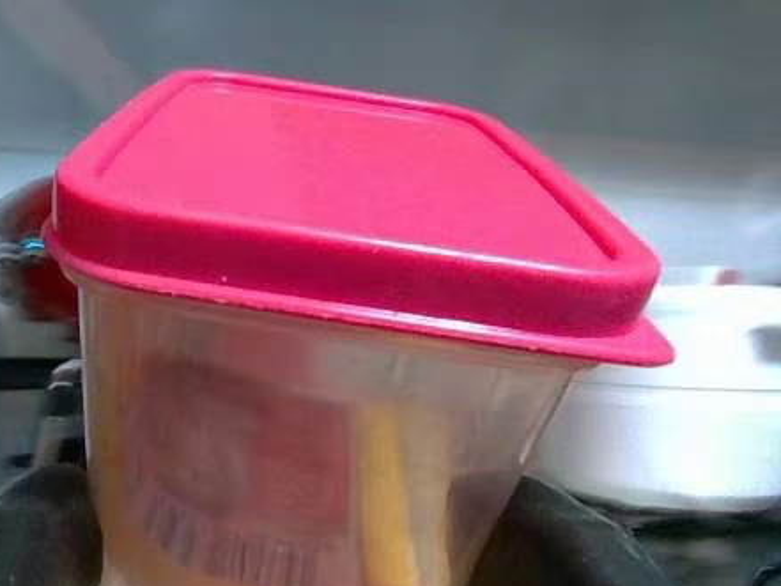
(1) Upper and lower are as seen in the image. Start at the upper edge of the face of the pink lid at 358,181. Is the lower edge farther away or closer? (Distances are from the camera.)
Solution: Closer
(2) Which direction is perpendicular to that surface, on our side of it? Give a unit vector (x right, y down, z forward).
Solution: x=0.21, y=-0.91, z=-0.35
